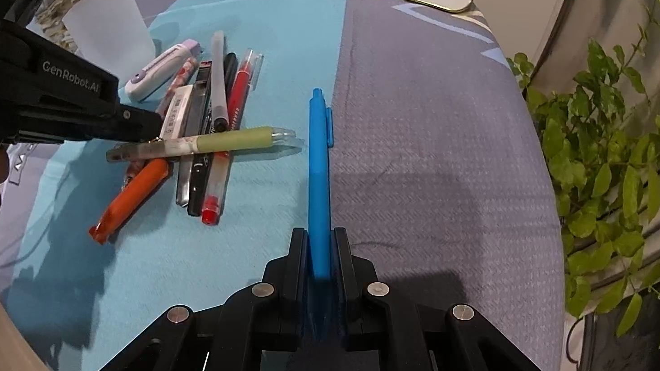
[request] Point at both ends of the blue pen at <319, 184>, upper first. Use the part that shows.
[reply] <321, 88> and <317, 280>
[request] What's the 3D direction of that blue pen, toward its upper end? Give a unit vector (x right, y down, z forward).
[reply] [-0.01, -0.87, 0.50]
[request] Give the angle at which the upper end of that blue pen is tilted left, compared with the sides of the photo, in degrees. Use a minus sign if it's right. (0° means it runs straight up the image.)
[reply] -1
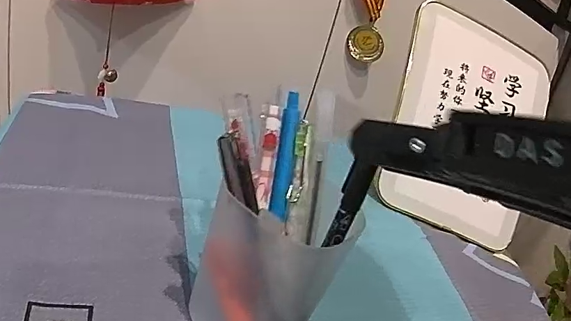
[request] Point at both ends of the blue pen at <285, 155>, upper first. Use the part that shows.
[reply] <294, 91> and <275, 220>
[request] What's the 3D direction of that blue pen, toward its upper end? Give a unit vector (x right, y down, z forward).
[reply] [0.16, -0.99, 0.02]
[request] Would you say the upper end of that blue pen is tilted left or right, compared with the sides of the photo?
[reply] Right.
